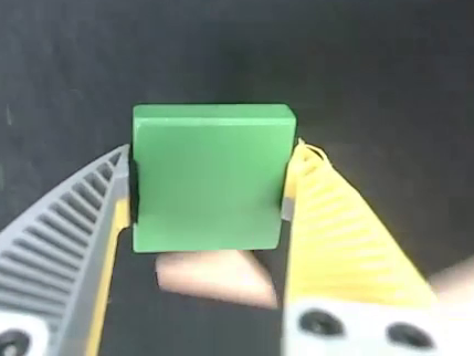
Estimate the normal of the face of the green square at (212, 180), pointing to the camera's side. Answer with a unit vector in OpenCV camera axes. x=0.12, y=0.61, z=-0.79
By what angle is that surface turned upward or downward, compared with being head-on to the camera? down by 38°
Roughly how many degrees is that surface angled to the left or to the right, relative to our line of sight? right by 6°
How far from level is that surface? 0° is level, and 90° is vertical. 7°
